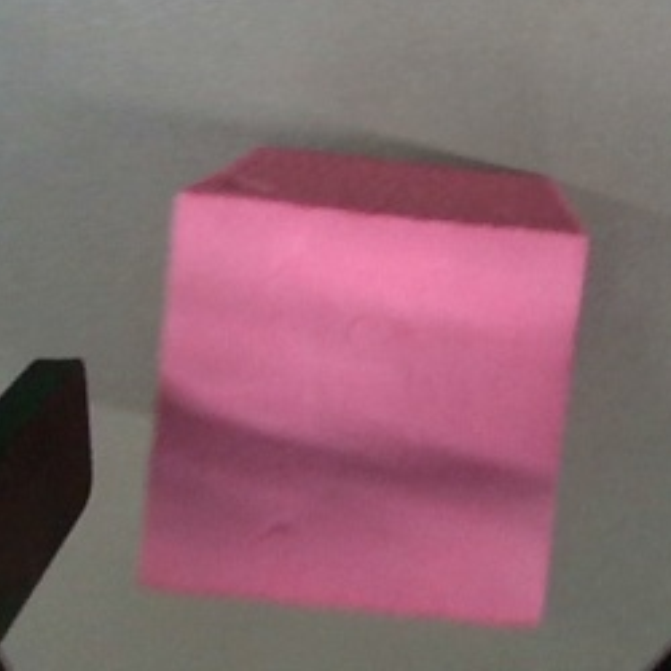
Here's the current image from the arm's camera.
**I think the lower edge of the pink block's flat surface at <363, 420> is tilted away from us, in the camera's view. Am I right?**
yes

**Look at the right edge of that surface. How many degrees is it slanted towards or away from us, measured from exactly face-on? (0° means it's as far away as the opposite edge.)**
towards us by 6°

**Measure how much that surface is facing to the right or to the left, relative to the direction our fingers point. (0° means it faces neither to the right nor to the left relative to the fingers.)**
0°

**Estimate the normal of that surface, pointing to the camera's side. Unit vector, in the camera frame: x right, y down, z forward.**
x=-0.12, y=0.28, z=-0.95

